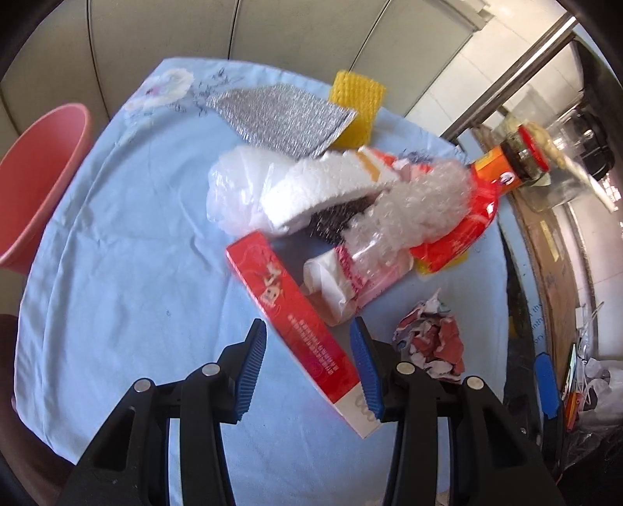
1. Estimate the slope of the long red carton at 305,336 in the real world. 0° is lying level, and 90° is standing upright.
2°.
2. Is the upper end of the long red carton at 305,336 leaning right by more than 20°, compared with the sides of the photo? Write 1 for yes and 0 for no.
0
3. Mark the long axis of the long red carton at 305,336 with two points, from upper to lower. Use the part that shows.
242,237 and 374,430
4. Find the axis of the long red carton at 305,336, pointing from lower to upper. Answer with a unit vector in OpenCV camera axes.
x=-0.54, y=-0.83, z=0.08
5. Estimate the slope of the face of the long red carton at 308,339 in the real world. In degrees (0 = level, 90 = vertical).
6°.
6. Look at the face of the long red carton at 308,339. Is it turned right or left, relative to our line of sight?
Right.
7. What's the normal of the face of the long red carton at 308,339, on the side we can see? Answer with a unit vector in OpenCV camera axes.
x=0.26, y=-0.25, z=-0.93
